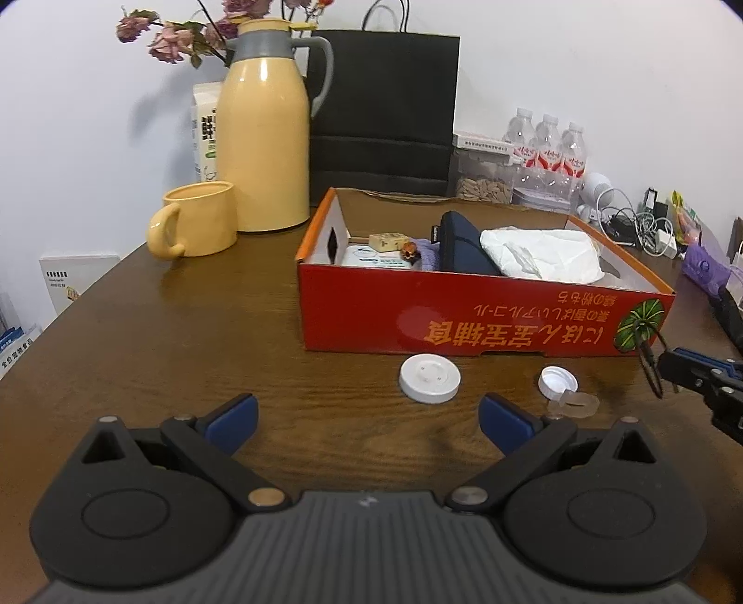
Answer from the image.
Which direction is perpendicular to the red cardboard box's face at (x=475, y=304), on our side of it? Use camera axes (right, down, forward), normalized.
(0.00, 0.55, -0.84)
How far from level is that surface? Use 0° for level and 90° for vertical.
88 deg.
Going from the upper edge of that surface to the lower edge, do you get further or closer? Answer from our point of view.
Further.
